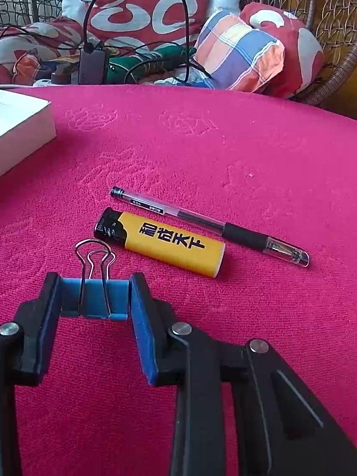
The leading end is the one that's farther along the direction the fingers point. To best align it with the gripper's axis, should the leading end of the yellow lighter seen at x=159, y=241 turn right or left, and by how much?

turn it right by 61 deg

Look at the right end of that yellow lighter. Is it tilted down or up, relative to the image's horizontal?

down

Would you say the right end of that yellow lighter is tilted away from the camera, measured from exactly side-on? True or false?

false

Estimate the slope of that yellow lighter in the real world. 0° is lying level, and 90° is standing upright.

0 deg

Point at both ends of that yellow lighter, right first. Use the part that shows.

x=221, y=262 and x=97, y=219

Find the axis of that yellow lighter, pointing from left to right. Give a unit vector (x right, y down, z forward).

x=0.94, y=0.32, z=-0.10

